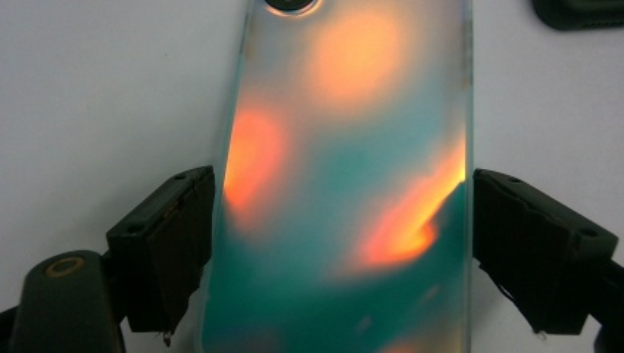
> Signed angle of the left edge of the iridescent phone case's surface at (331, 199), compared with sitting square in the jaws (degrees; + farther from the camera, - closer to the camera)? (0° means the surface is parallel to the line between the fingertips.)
0
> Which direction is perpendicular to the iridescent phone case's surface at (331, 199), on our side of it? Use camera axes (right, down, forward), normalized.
[0.00, -0.19, -0.98]
